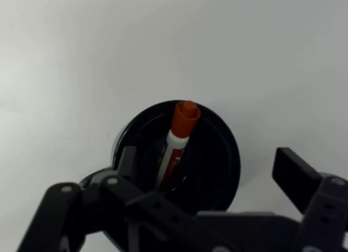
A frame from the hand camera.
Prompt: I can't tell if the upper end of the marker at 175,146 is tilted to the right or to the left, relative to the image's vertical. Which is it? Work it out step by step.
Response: Ends: upper 192,101; lower 158,191
Result: Right

